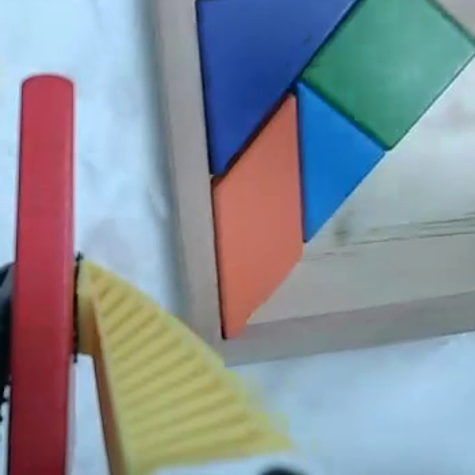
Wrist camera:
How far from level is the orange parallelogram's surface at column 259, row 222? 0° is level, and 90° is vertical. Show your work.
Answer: Normal (right, down, forward): x=0.27, y=0.39, z=-0.88
Up: x=0.26, y=0.38, z=-0.89
Result: 1°
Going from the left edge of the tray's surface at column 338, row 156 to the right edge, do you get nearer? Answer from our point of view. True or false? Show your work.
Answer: Normal (right, down, forward): x=0.29, y=0.38, z=-0.88
Result: false
